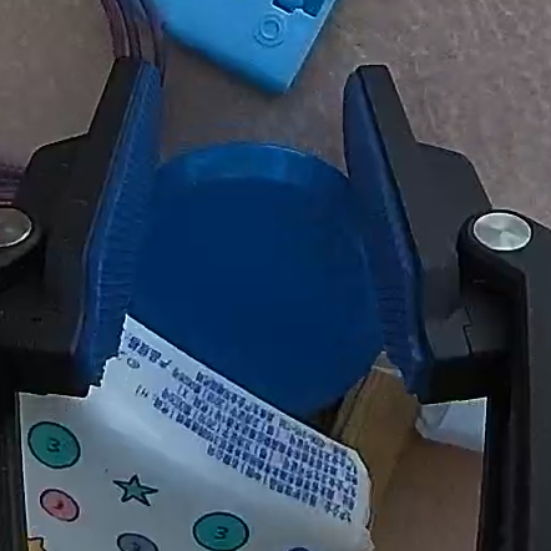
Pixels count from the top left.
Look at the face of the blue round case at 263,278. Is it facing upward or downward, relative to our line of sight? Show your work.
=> Normal (right, down, forward): (0.01, 0.20, -0.98)
Result: down
